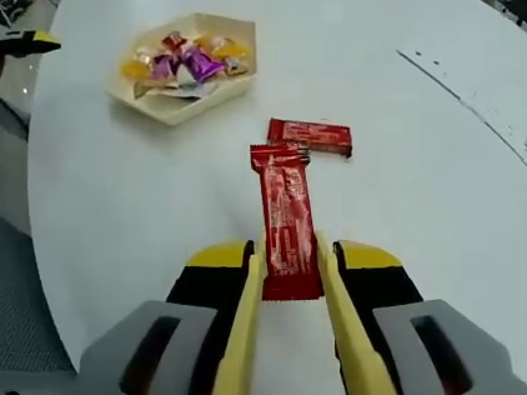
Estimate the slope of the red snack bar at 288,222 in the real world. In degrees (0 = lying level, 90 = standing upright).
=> 4°
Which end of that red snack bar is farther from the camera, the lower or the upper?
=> the upper end
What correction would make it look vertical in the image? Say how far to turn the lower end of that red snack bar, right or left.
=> turn it 7° left
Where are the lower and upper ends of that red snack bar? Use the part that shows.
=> 299,300 and 278,142
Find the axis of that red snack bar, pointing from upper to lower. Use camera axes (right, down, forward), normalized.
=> [0.06, 0.89, -0.45]
